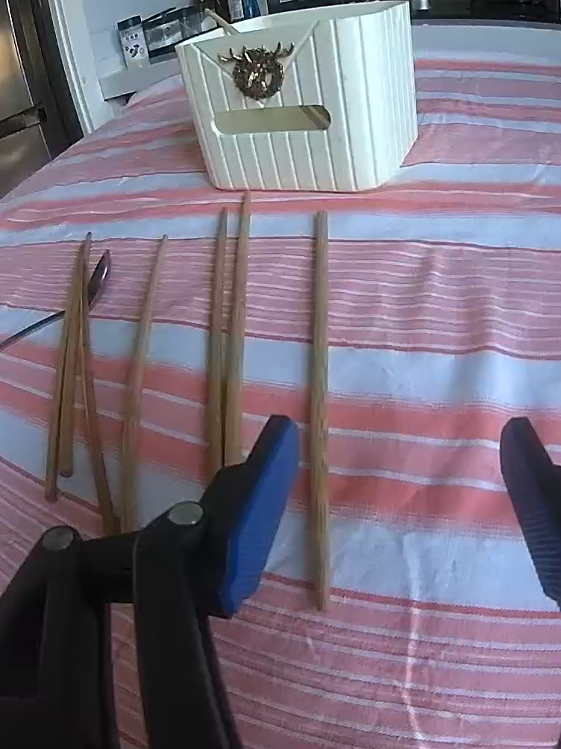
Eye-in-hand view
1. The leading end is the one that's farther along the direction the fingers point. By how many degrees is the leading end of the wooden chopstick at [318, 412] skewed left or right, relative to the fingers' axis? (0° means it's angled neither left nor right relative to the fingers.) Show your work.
Ends: upper [324, 211]; lower [323, 610]
Axis, lower to upper (right, down, forward): x=0.07, y=-0.77, z=0.64
Fingers: x=0.24, y=-0.40, z=0.88
Result: Left by 7 degrees
